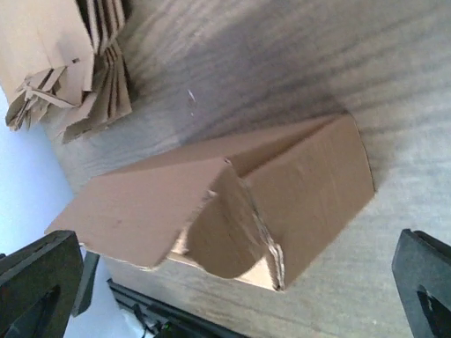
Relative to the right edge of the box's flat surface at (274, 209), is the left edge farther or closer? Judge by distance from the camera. Closer.
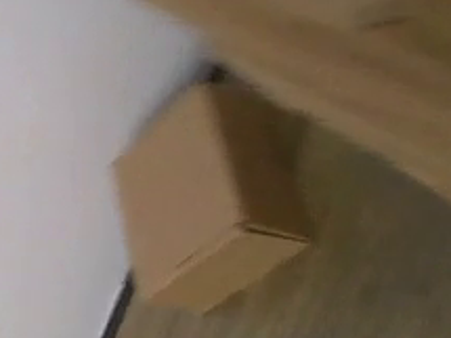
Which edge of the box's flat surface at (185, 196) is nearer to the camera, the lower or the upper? Lower.
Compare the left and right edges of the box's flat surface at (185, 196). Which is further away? Left.
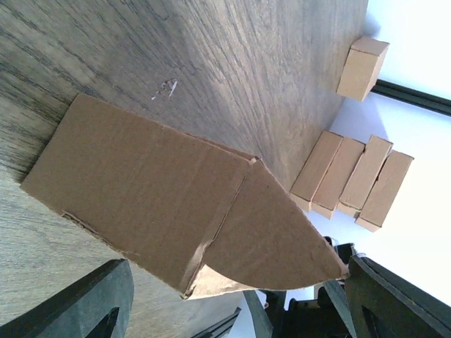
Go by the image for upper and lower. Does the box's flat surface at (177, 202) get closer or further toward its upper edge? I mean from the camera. Further.
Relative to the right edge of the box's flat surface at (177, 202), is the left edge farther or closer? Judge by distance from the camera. Farther.
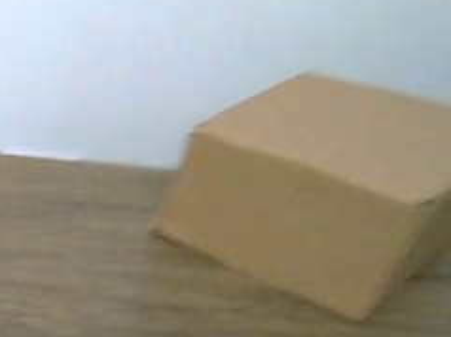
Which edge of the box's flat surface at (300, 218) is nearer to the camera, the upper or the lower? Upper.
